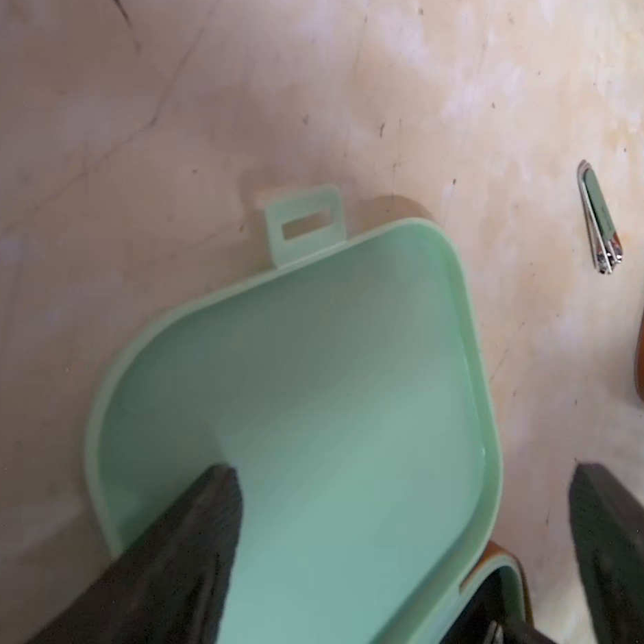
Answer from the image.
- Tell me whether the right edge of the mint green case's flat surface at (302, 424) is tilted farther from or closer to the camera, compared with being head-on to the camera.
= Farther.
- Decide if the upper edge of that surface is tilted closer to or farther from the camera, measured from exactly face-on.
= Closer.
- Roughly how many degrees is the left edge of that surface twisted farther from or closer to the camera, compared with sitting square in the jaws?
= Closer by 45°.
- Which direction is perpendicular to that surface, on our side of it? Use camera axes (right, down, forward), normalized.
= (0.59, 0.17, -0.79)
